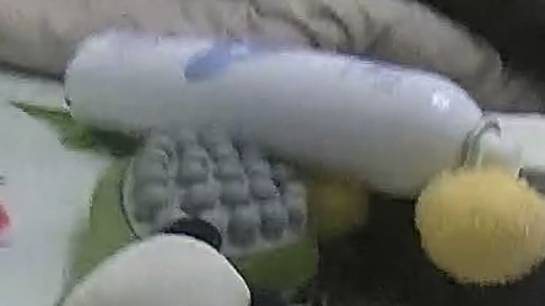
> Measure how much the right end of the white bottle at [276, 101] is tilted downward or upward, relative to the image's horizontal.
12 degrees down
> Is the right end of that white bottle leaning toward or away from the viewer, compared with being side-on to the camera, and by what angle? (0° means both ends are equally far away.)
33 degrees toward
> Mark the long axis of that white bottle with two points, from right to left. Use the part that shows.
[481, 155] and [67, 69]
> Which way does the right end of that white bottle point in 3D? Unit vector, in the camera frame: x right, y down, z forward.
[0.82, 0.23, -0.52]
